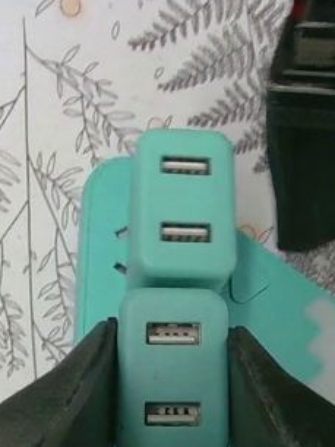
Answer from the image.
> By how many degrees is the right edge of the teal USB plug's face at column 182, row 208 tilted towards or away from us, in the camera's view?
away from us by 7 deg
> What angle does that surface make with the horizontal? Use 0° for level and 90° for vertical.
15 deg
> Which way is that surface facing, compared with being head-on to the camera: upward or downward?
upward
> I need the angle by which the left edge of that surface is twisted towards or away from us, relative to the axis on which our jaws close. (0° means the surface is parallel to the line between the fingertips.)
towards us by 7 deg
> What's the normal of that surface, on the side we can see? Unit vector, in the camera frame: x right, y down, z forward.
[0.09, -0.31, -0.95]
